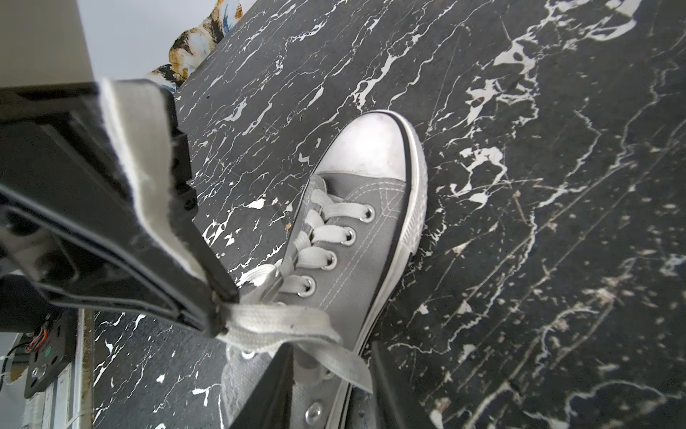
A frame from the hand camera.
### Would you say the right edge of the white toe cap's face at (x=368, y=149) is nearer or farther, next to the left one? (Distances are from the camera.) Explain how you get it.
Normal (right, down, forward): x=-0.39, y=-0.38, z=-0.84
Result: Nearer

